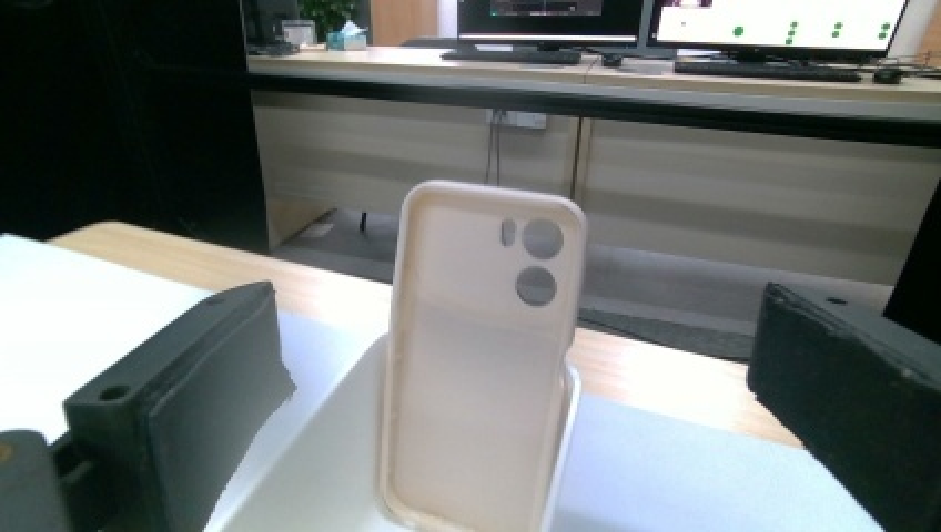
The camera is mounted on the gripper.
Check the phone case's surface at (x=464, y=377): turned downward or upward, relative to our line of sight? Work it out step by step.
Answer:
Normal (right, down, forward): (-0.29, 0.15, -0.95)
Result: Down.
